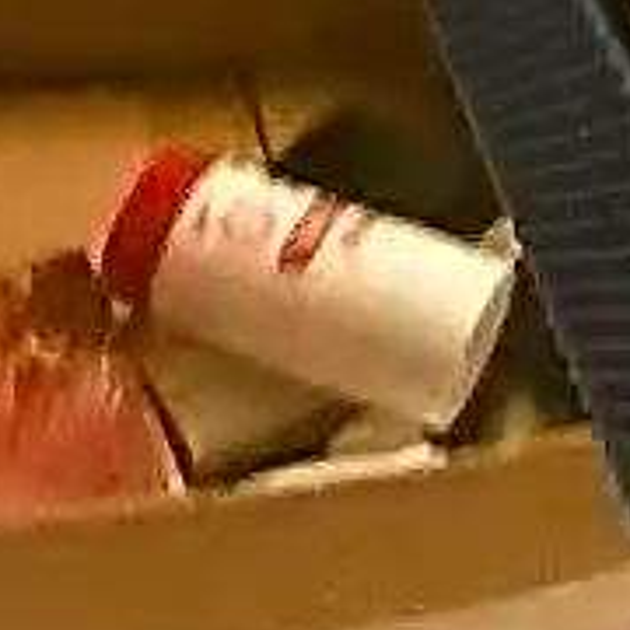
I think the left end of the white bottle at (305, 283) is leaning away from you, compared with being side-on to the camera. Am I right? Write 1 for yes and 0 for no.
1
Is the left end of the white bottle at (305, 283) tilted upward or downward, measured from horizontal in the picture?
Up.
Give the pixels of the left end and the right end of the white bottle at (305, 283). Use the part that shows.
(116, 209) and (495, 353)
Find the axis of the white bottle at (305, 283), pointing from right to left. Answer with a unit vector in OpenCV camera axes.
(-0.91, -0.38, 0.16)
